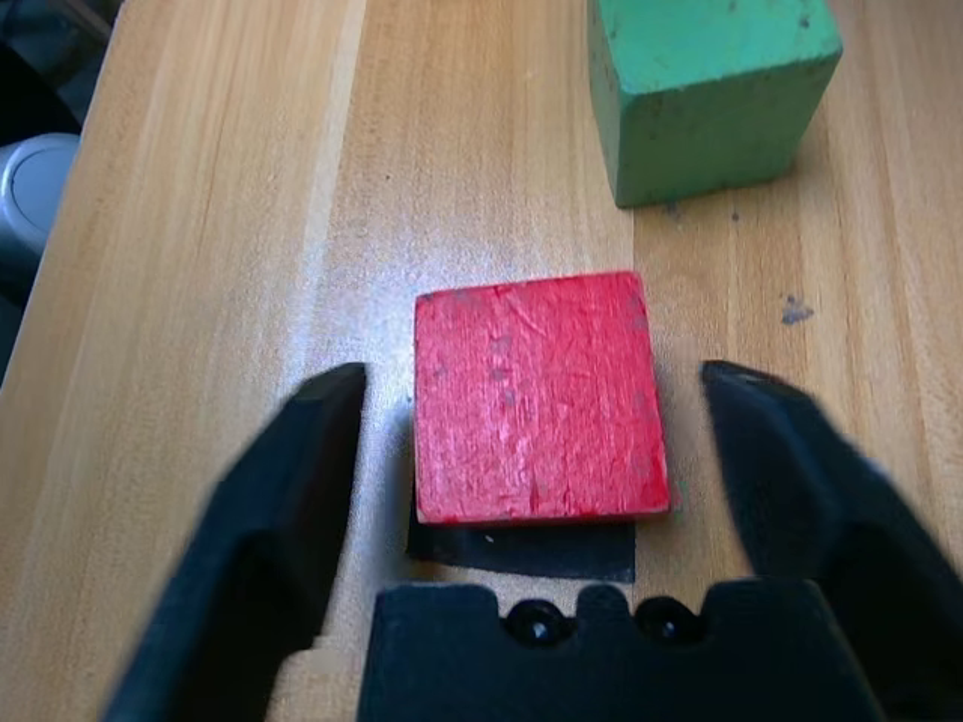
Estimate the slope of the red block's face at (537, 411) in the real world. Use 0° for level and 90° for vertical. 2°.
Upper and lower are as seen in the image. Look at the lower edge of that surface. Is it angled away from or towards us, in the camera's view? Towards.
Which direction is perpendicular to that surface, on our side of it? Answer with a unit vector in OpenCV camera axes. [-0.15, -0.27, -0.95]
